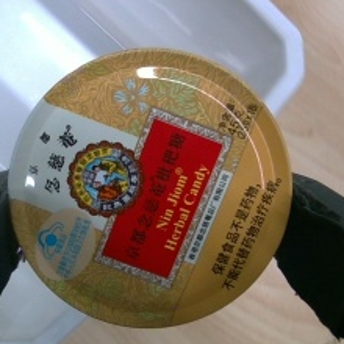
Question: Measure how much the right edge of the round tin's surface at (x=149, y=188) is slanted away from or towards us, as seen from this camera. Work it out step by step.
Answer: Normal (right, down, forward): [0.15, 0.09, -0.99]
Result: Away from us by 5°.

